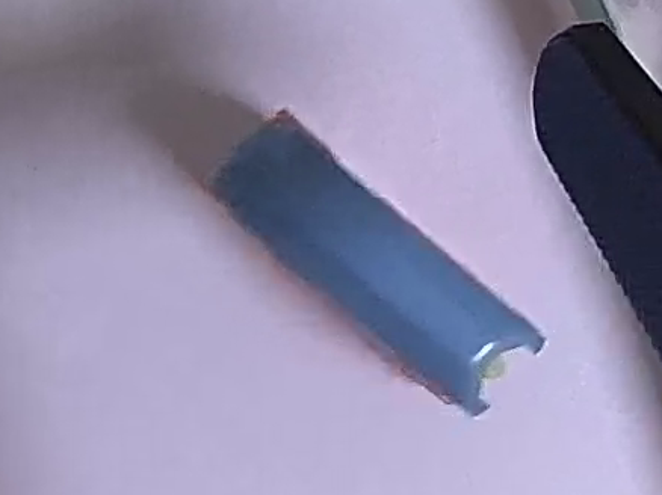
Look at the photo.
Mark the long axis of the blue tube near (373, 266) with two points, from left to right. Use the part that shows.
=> (240, 141) and (509, 385)
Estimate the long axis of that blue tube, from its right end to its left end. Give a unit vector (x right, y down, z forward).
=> (-0.71, -0.70, -0.04)
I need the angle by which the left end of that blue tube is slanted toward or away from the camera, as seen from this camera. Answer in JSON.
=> {"direction": "toward", "degrees": 5}
